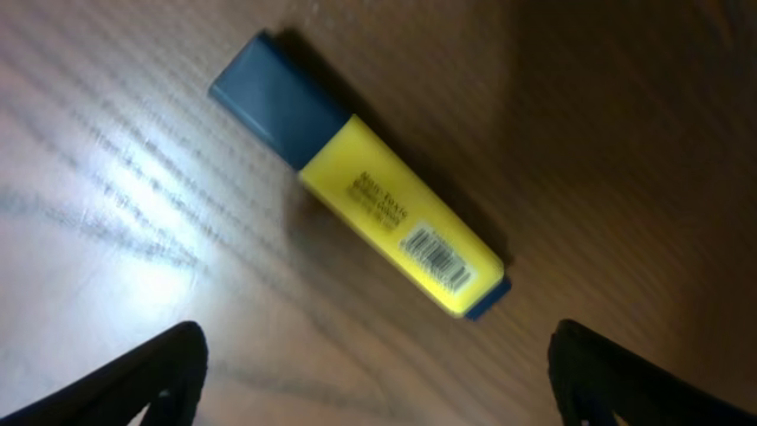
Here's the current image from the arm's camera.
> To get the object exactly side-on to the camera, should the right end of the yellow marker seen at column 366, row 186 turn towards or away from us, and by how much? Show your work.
Ends: right column 493, row 305; left column 233, row 61
Axis, left to right (right, down, forward): x=0.70, y=0.64, z=0.32
Result: Turn it towards us by 18 degrees.
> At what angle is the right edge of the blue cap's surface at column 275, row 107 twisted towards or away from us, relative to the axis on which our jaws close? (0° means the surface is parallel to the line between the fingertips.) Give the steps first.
Normal (right, down, forward): x=0.14, y=0.31, z=-0.94
Line between the fingertips: x=1.00, y=0.01, z=0.00
Result: Away from us by 8 degrees.
